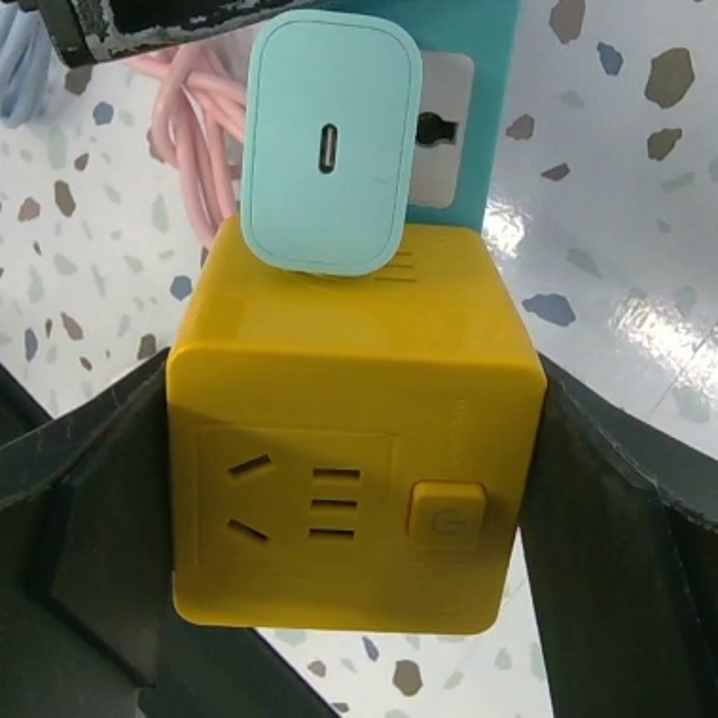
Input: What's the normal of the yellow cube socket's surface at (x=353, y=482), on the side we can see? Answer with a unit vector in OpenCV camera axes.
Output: x=0.02, y=0.45, z=-0.89
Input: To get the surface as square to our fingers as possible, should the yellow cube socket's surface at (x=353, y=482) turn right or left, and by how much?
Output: turn it 1 degree left
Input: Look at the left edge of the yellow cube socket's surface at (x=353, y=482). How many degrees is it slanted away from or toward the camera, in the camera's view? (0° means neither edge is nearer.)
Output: 1 degree toward
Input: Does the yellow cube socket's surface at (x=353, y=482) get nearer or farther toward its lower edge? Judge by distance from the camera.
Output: farther
